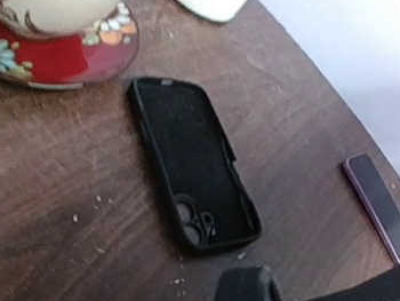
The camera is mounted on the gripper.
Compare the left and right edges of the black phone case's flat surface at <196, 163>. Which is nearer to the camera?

Left

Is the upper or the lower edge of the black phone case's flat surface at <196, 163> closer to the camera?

Lower

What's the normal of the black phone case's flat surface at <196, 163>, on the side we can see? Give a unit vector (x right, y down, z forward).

x=0.52, y=-0.53, z=-0.66

